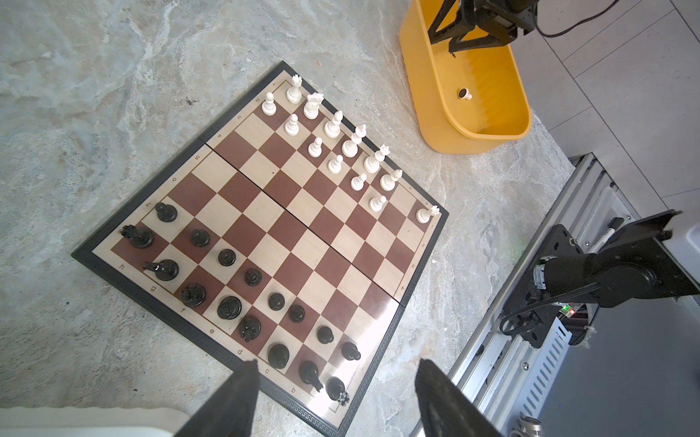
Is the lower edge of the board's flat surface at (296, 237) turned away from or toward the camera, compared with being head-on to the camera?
toward the camera
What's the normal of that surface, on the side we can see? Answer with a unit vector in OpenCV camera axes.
x=0.35, y=-0.27, z=-0.90
